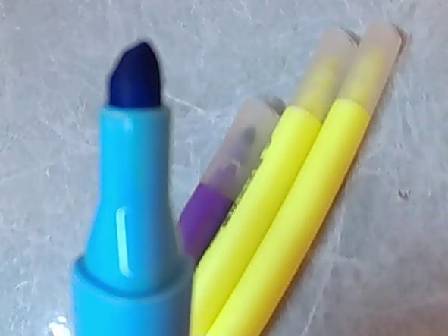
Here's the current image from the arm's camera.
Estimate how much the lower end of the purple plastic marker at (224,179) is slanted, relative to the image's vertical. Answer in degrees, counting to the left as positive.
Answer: 30
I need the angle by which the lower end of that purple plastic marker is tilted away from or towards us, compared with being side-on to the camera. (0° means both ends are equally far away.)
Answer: towards us by 21 deg
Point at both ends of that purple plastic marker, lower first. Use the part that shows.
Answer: (180,253) and (266,103)
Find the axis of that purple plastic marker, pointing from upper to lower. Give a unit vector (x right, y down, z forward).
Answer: (-0.47, 0.81, -0.36)
